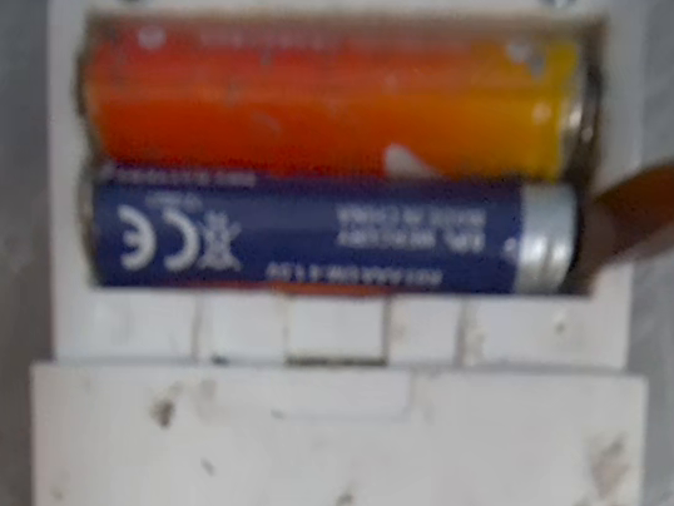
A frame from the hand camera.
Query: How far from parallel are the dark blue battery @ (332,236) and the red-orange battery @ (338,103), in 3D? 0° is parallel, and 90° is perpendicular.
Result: 2°
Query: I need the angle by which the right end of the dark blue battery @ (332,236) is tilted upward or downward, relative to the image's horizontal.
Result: Down by 1°
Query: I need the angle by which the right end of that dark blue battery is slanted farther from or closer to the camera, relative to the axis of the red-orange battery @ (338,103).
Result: 0°
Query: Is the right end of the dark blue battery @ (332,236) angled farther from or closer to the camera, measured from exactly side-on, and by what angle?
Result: Closer by 2°
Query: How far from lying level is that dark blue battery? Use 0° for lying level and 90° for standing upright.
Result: 4°
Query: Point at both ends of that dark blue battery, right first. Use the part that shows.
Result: (575,240) and (90,231)
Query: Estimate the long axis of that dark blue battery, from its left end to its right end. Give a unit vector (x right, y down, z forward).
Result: (1.00, 0.02, -0.03)
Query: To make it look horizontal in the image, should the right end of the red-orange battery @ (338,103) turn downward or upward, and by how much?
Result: Turn it up by 4°
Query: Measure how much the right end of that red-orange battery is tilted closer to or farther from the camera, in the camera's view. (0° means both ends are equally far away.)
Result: Closer by 3°
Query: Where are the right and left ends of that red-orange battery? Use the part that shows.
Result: (594,119) and (79,87)
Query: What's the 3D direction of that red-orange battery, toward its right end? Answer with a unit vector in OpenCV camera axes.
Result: (1.00, 0.06, -0.04)
